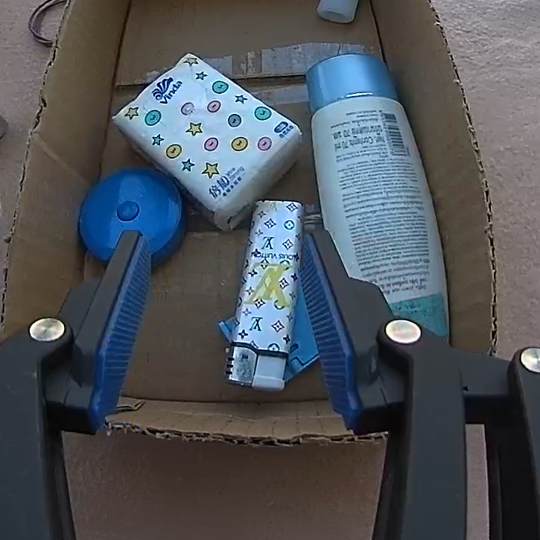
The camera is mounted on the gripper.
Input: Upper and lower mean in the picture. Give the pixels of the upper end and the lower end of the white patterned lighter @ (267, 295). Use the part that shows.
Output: (277, 199) and (255, 389)
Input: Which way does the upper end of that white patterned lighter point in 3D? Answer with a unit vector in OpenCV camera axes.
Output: (0.10, -0.93, 0.35)
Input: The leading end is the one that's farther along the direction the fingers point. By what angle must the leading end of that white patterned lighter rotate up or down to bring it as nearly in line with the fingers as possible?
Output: turn it down by 38°
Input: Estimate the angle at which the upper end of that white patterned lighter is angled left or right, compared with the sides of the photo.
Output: right by 7°
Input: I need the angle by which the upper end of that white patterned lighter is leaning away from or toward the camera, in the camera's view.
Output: away from the camera by 18°
